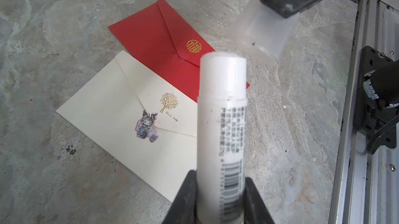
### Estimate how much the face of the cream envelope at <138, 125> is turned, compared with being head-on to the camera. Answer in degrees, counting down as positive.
-12

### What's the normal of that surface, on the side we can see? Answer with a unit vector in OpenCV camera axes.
[0.11, -0.25, -0.96]

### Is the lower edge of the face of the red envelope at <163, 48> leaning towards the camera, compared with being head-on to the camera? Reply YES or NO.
YES

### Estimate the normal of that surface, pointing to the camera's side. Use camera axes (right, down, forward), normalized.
[0.10, -0.28, -0.96]

